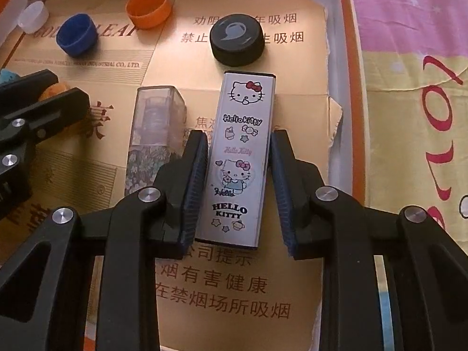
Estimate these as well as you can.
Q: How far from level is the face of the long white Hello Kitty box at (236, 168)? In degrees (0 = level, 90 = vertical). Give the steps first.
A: Normal (right, down, forward): (-0.07, -0.17, -0.98)
Up: (-0.14, -0.23, -0.96)
Result: 5 degrees
